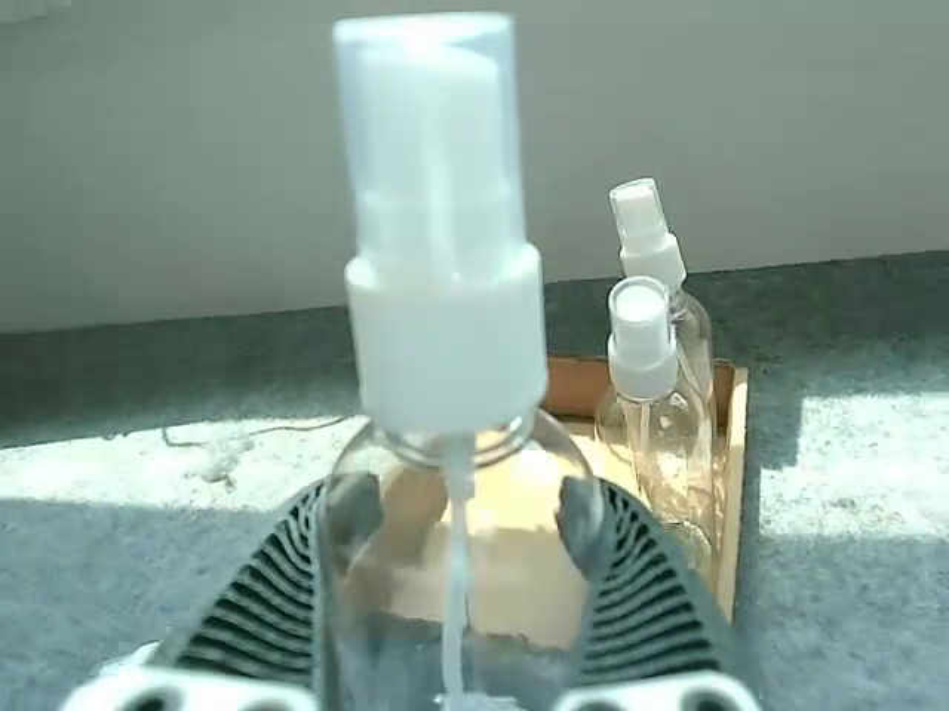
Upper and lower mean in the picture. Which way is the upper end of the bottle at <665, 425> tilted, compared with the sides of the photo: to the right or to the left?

Left.

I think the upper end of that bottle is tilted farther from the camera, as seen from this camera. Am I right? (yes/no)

No.

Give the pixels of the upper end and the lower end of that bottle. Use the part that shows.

<621, 279> and <713, 583>

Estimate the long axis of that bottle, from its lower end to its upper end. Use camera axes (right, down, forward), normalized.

x=-0.36, y=-0.61, z=-0.70

